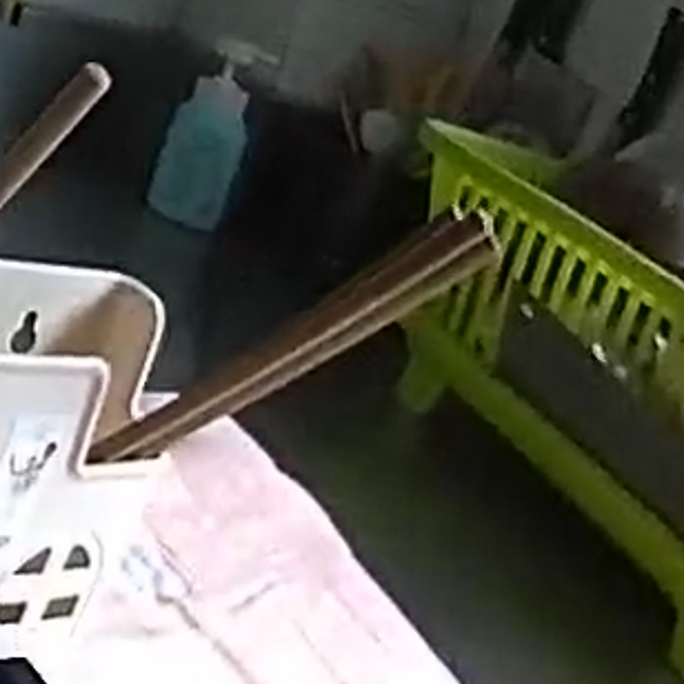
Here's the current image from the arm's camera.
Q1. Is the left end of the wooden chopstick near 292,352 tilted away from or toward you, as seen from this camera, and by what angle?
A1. 7 degrees away

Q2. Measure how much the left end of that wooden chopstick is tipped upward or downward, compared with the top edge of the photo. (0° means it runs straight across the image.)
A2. 31 degrees down

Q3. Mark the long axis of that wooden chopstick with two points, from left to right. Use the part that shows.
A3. 88,469 and 489,226

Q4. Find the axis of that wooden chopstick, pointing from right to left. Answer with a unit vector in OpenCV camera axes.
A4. (-0.87, 0.48, 0.08)

